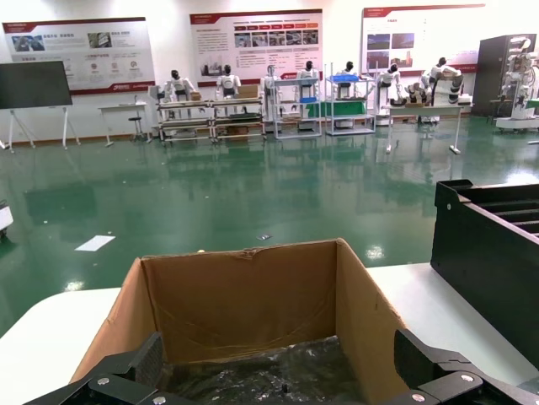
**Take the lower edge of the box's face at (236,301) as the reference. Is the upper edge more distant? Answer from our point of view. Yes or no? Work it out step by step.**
Normal (right, down, forward): (0.09, 0.30, -0.95)
Result: no

